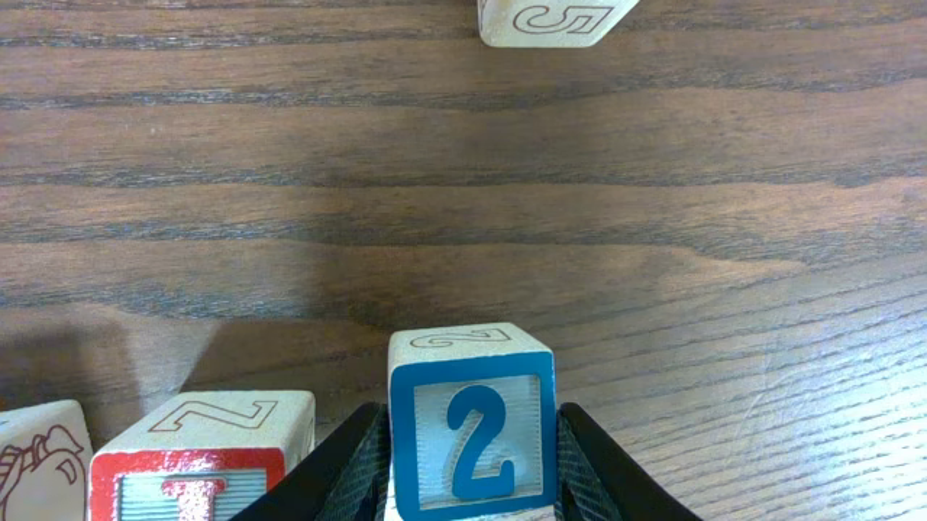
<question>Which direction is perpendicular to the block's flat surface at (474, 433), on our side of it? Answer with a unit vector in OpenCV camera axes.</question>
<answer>[0.16, -0.01, -0.99]</answer>
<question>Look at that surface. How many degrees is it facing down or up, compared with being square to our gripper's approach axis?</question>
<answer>up by 27 degrees</answer>
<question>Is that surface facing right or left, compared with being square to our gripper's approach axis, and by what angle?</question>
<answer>right by 11 degrees</answer>
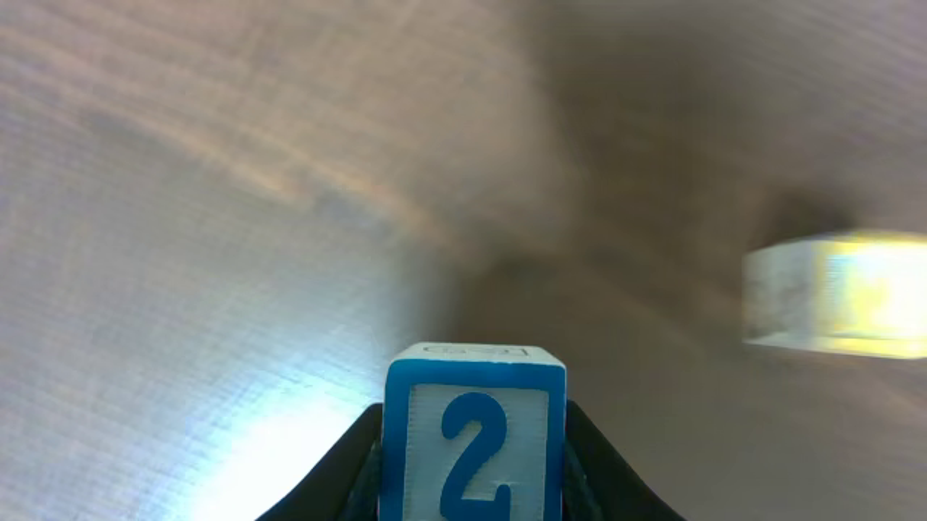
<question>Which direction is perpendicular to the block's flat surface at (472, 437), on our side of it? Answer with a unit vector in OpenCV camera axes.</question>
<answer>[0.01, -0.12, -0.99]</answer>
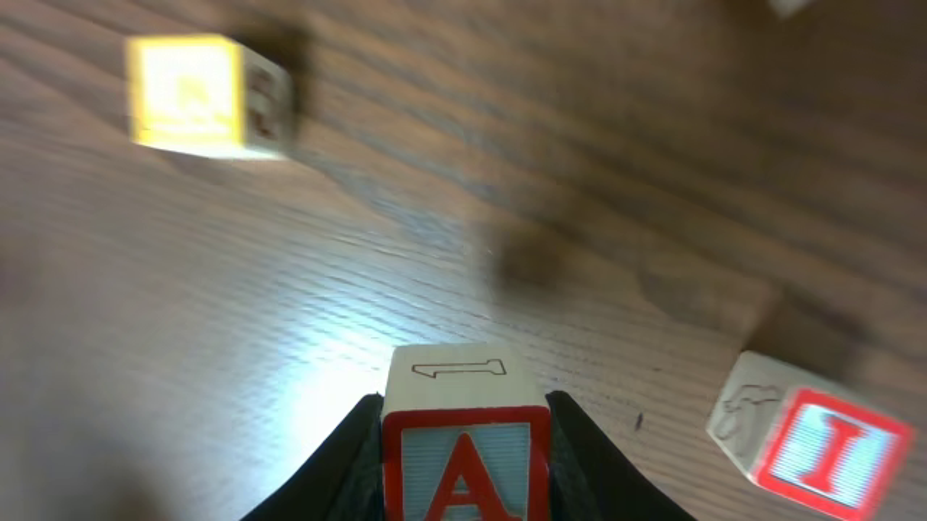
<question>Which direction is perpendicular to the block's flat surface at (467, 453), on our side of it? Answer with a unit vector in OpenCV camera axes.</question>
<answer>[0.05, 0.04, -1.00]</answer>
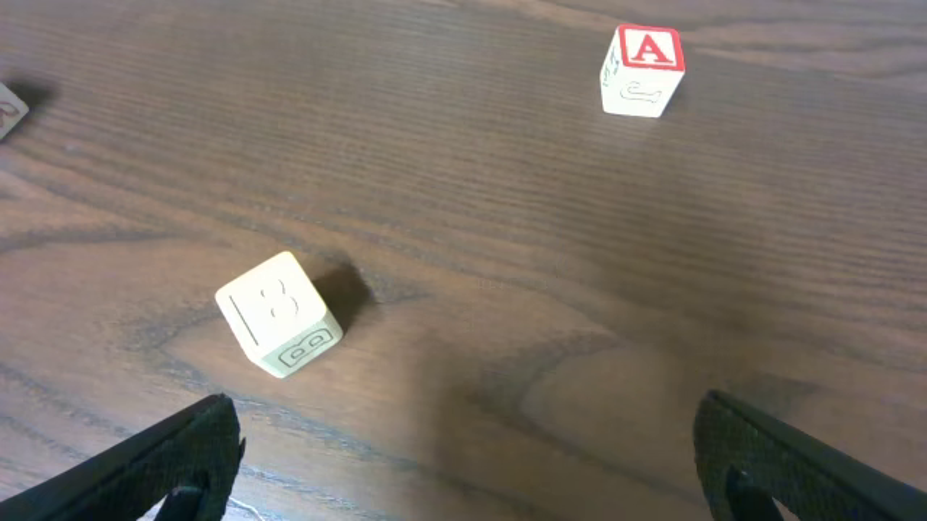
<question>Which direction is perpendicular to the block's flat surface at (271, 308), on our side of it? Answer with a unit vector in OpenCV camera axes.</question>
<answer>[0.09, -0.36, -0.93]</answer>
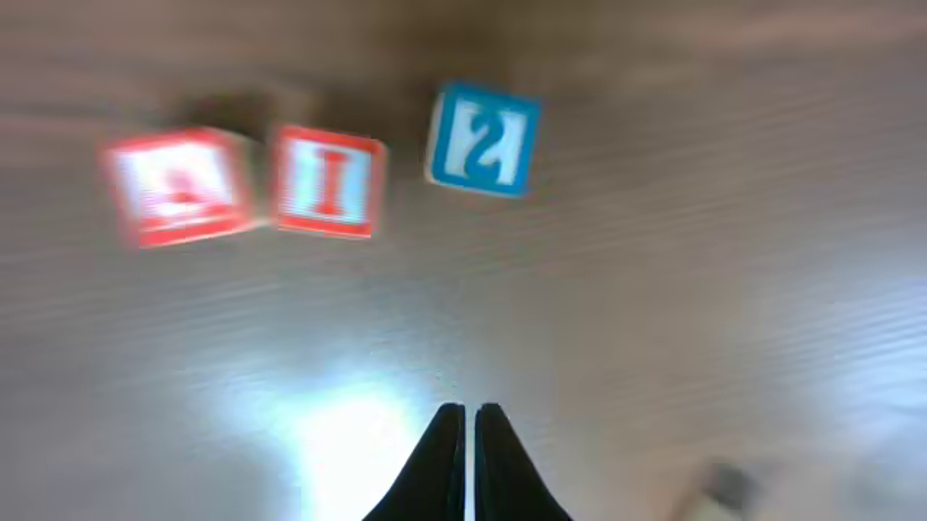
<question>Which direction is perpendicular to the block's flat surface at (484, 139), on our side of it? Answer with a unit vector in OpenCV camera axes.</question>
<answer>[0.16, 0.20, -0.97]</answer>
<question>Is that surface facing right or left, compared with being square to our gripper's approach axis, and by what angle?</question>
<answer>right by 10 degrees</answer>
